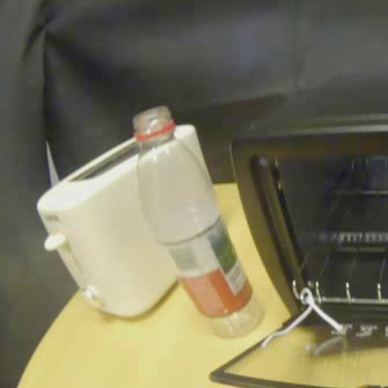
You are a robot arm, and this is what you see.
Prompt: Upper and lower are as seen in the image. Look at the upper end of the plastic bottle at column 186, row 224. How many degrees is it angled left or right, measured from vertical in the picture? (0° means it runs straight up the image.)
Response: left by 23°

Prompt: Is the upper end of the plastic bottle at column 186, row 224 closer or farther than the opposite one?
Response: closer

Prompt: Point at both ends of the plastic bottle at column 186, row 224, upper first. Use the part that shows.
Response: column 149, row 109 and column 245, row 333

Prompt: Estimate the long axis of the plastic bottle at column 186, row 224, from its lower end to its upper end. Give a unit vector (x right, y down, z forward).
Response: (-0.33, -0.90, -0.29)

